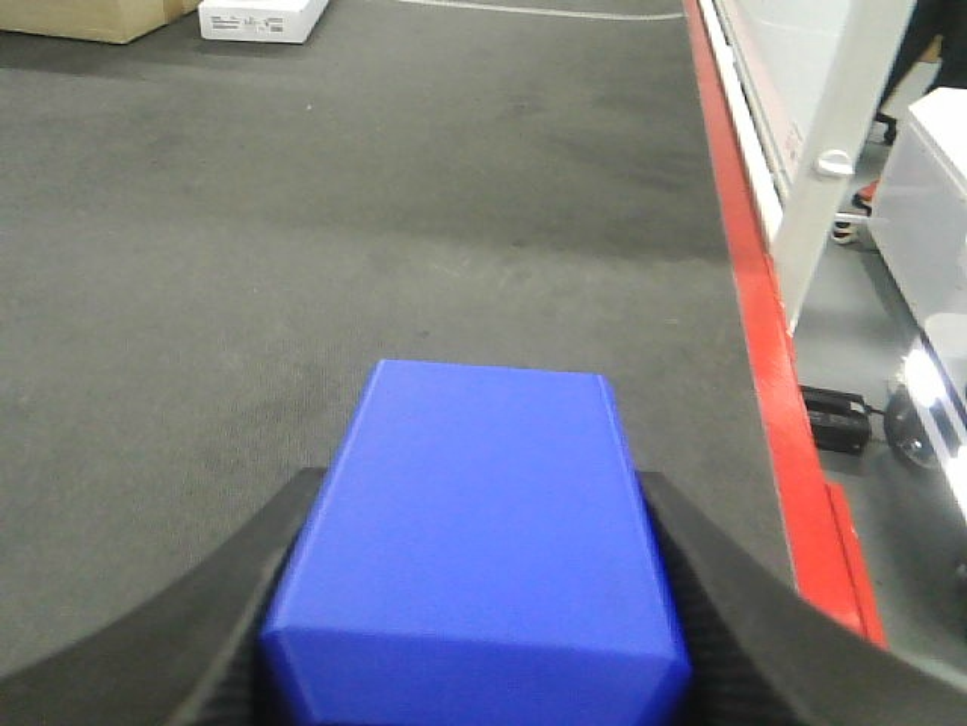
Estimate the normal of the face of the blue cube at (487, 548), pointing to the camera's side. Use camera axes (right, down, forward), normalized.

(0.06, -0.87, -0.49)

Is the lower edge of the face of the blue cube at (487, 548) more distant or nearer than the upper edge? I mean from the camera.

Nearer.

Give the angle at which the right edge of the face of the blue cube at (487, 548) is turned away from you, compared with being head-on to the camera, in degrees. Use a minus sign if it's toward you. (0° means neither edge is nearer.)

5

